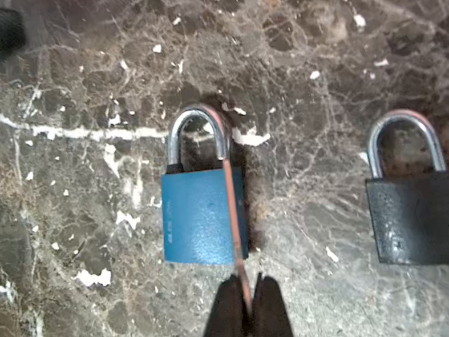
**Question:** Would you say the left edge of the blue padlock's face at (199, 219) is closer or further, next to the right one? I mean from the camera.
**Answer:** further

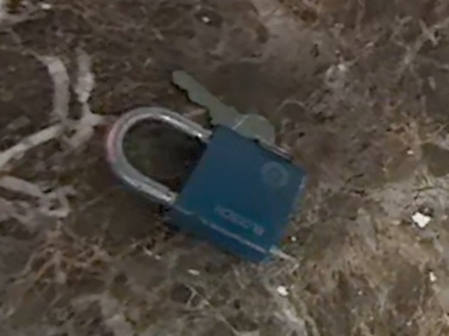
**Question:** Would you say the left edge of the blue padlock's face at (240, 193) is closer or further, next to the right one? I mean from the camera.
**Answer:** closer

